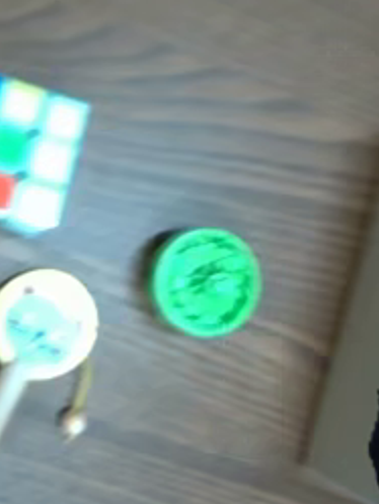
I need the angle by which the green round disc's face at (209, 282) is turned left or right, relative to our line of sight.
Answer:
22 degrees right
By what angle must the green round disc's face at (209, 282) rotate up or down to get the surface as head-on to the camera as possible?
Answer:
Turn it 4 degrees up
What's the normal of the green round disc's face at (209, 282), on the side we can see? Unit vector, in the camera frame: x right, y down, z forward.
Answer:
x=0.35, y=0.02, z=-0.94
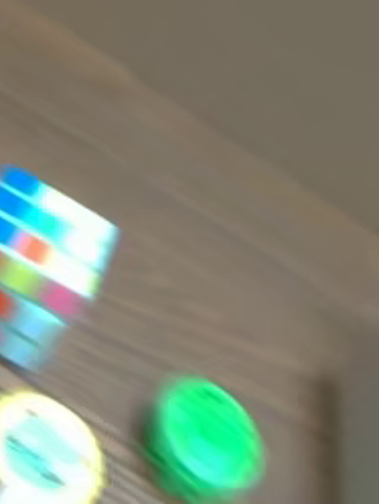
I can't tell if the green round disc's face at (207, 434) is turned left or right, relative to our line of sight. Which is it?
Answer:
Right
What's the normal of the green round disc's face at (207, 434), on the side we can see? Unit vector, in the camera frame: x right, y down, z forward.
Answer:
x=0.50, y=-0.63, z=-0.60
